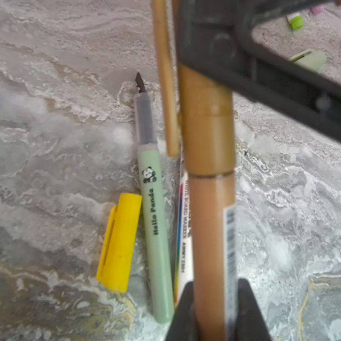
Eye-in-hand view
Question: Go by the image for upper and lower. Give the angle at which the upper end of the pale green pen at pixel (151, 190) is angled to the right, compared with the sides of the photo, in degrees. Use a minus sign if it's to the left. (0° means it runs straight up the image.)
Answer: -5

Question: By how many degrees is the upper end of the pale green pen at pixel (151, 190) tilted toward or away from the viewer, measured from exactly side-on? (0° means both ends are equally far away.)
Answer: Away by 2°

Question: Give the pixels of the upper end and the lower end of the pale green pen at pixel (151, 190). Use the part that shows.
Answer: (140, 72) and (164, 323)

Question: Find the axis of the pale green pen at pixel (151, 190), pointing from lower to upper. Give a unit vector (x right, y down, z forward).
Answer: [-0.12, -0.99, 0.09]

